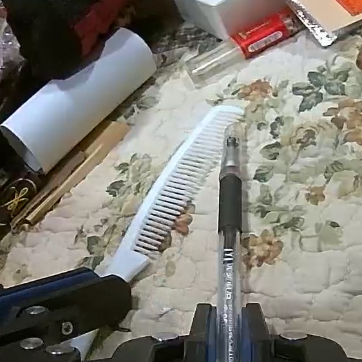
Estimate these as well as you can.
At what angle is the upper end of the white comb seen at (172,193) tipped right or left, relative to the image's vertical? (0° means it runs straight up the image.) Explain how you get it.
Ends: upper (231,102); lower (115,285)
Result: Right by 32 degrees.
